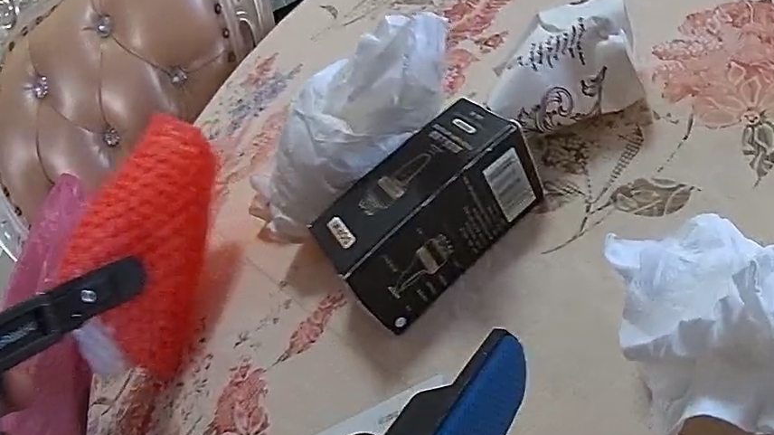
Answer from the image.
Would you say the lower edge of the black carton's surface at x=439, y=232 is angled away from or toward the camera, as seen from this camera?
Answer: Away
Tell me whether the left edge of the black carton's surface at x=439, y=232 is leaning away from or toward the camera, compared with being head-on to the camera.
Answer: Toward
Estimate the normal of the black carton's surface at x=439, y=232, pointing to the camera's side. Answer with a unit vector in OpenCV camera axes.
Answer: x=0.42, y=0.42, z=-0.81
